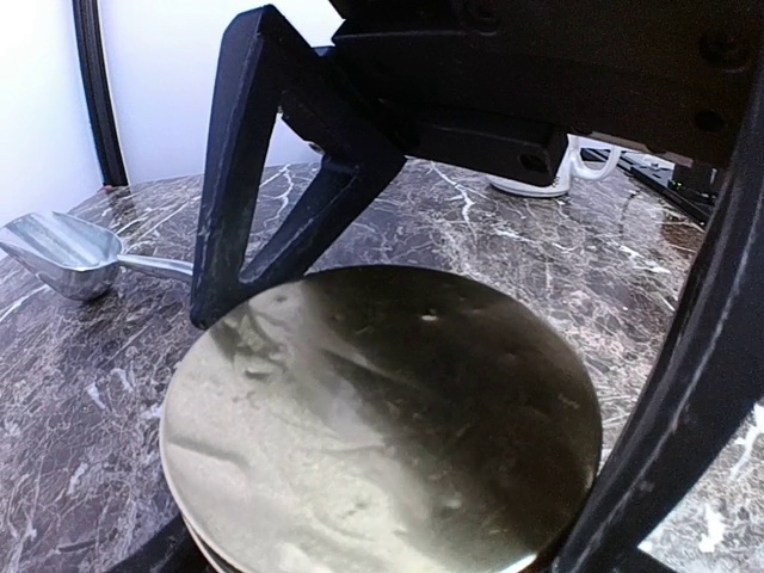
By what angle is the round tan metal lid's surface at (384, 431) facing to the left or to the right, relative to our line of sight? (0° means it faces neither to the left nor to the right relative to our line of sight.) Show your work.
Normal (right, down, forward): [-0.01, -0.84, -0.55]
Result: 0°
